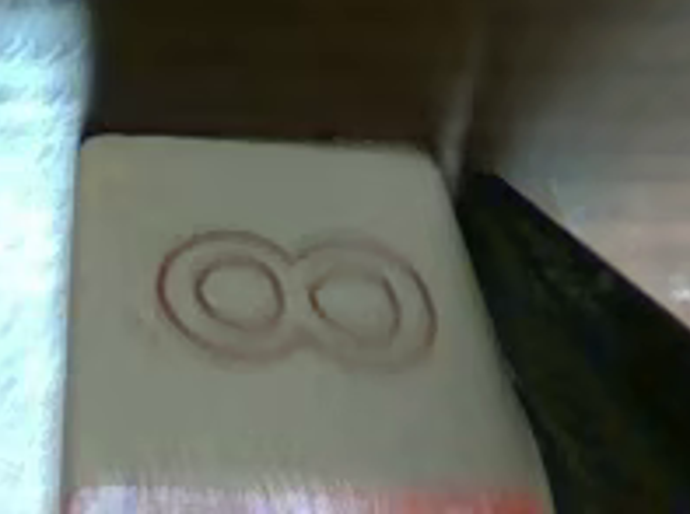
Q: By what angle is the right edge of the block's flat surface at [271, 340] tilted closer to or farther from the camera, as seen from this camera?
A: Farther from the camera by 8 degrees
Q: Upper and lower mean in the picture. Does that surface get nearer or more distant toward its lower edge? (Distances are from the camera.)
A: Nearer
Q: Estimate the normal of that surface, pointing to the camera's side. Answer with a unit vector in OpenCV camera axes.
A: x=0.14, y=-0.71, z=-0.70
